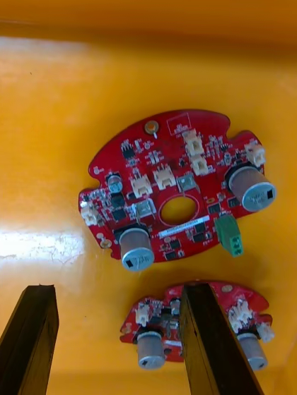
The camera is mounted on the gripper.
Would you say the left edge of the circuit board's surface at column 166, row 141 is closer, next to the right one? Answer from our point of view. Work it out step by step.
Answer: Normal (right, down, forward): [0.17, 0.59, -0.79]
Result: Yes.
